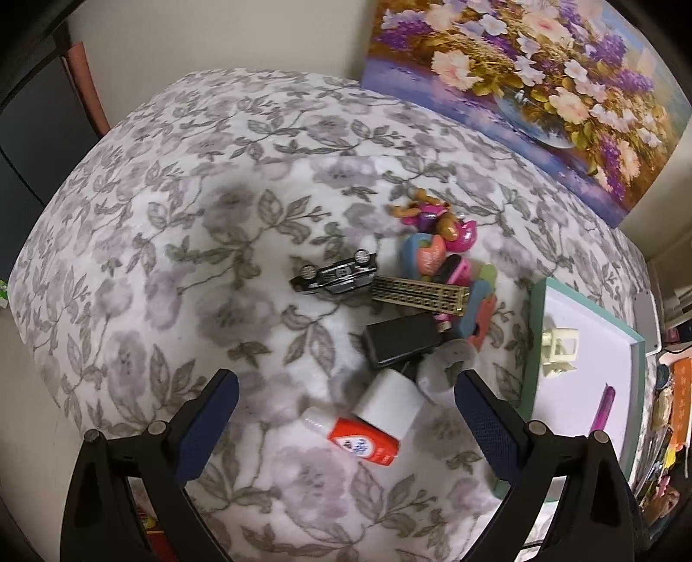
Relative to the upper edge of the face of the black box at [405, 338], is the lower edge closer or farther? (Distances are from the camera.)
Closer.
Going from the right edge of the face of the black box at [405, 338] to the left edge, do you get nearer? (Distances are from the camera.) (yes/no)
Yes.
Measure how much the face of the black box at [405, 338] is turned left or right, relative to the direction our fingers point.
5 deg right.
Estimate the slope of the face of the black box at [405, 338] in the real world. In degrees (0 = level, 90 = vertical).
1 deg.
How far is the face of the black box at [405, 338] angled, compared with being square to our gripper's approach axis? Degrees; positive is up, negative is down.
35
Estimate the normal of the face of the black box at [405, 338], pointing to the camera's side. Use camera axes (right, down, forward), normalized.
(0.09, -0.40, -0.91)
